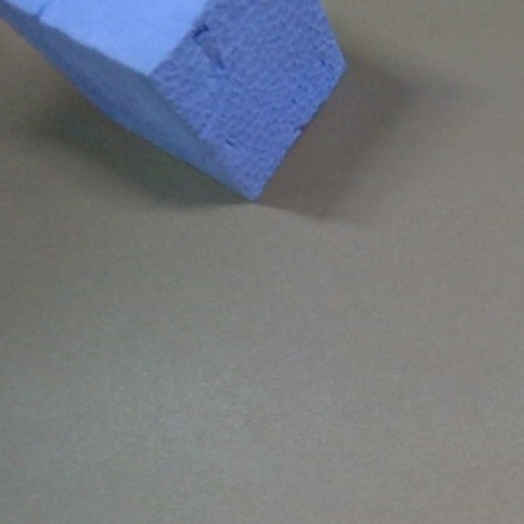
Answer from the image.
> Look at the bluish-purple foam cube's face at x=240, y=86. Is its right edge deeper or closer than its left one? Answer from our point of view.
deeper
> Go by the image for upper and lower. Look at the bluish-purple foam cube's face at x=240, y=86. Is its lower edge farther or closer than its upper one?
farther
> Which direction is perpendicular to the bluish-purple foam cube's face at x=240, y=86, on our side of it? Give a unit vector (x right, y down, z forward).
x=0.75, y=0.42, z=-0.51
